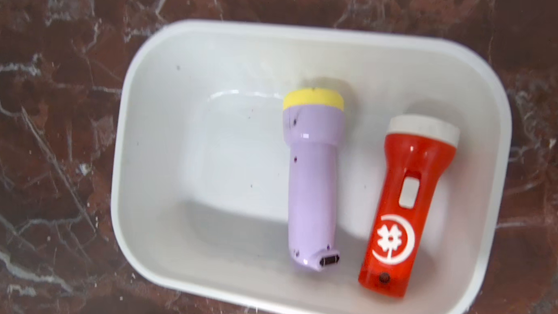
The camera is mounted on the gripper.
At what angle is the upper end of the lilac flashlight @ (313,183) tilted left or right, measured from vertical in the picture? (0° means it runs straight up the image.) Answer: Right by 2°.
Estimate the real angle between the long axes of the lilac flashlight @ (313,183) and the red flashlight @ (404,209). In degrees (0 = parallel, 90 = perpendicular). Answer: 14°.
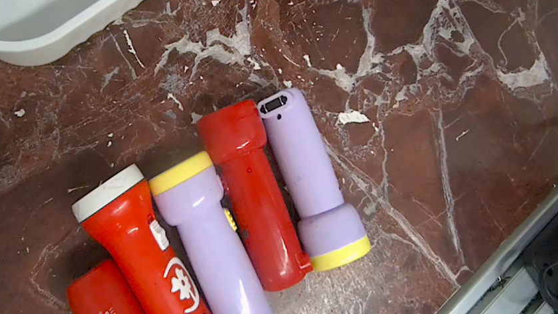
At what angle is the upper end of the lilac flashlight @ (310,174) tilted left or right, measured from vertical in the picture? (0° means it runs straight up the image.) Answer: Left by 21°.
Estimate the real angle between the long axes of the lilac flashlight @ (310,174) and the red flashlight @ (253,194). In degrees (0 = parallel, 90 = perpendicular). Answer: 9°.
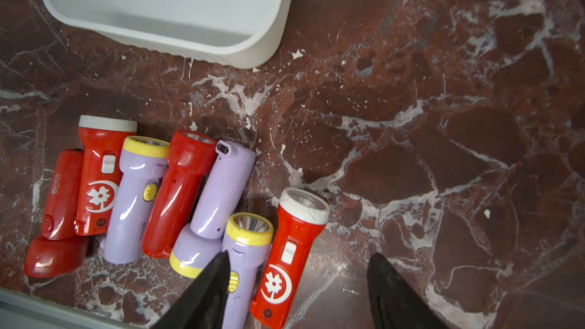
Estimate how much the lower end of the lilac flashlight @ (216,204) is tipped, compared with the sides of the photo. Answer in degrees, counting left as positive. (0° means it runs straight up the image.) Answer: 25
